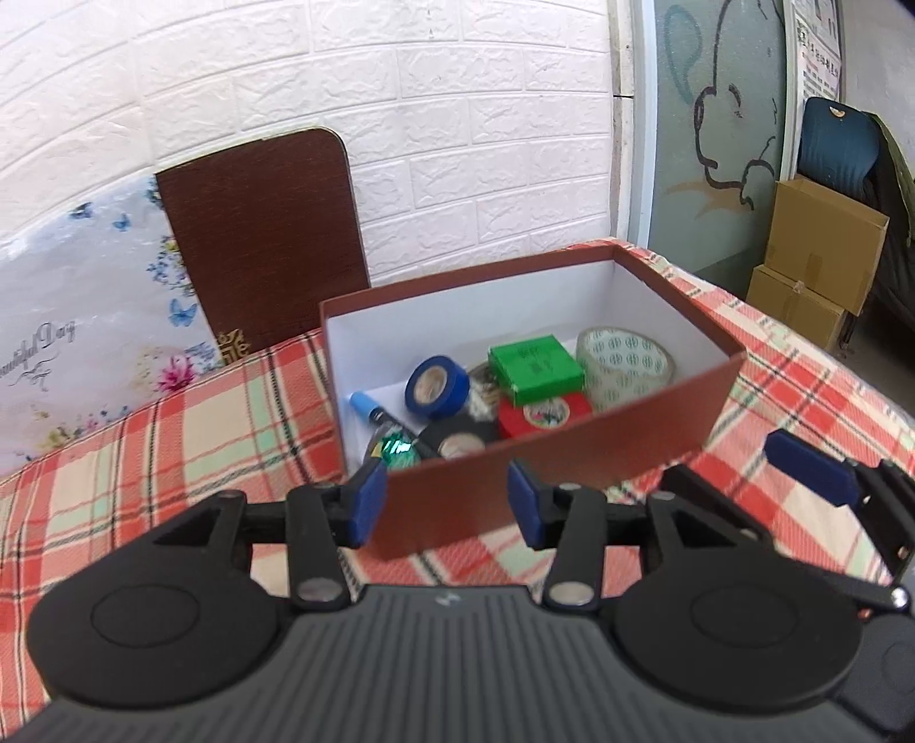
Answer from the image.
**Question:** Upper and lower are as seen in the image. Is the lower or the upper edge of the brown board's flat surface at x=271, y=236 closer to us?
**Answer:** upper

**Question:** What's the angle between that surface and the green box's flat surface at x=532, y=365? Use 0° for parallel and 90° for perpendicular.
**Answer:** 85 degrees

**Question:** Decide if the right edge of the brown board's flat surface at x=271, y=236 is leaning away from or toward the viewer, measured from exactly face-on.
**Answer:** away

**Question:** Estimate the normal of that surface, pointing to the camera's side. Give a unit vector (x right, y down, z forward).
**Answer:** x=0.52, y=0.46, z=-0.72

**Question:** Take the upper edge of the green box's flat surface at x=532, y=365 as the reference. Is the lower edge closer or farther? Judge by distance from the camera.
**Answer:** closer

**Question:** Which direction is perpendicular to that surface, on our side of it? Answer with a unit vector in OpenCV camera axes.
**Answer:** x=-0.02, y=-0.77, z=-0.64

